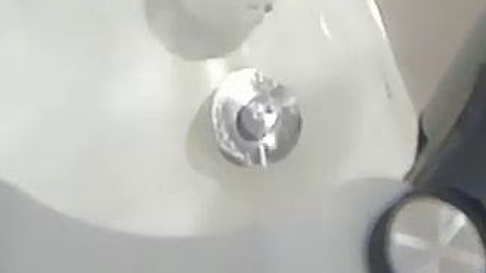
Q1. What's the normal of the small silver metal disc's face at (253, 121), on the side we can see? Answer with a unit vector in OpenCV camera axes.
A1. (0.09, -0.02, -1.00)

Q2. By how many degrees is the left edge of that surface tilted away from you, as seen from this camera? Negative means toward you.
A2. -6

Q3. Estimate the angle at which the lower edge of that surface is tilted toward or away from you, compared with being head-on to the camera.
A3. 2° toward

